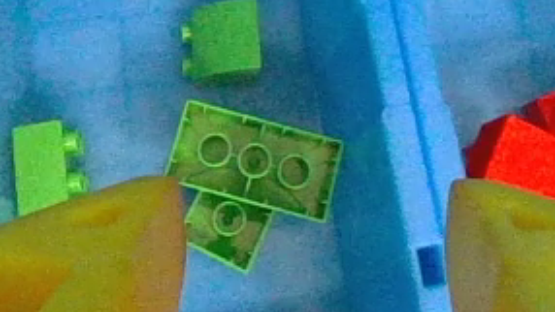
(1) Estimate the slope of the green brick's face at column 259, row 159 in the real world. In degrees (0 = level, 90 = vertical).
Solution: 12 degrees
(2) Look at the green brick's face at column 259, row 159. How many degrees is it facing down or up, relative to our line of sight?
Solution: down by 1 degree
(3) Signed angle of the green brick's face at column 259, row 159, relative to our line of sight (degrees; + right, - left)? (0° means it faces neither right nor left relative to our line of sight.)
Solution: -5
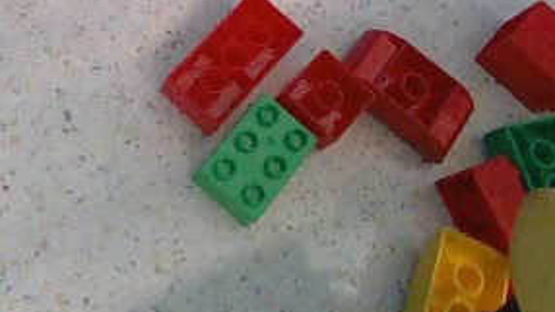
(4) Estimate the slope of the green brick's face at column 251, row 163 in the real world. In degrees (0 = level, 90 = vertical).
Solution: 2 degrees
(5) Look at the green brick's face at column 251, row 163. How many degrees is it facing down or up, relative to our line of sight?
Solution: up by 10 degrees
